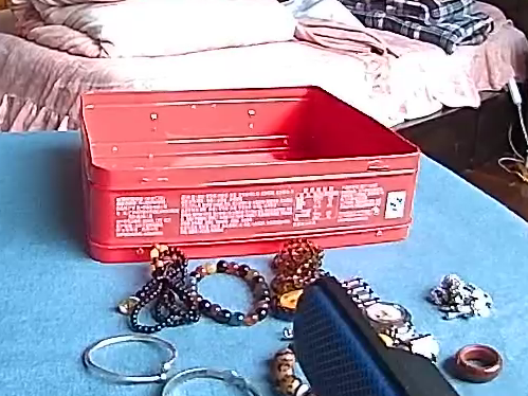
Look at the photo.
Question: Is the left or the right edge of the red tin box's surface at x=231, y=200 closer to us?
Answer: The left edge

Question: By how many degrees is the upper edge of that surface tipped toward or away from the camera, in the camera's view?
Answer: 22 degrees toward the camera

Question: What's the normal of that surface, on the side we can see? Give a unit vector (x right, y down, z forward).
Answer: (0.29, 0.36, -0.89)

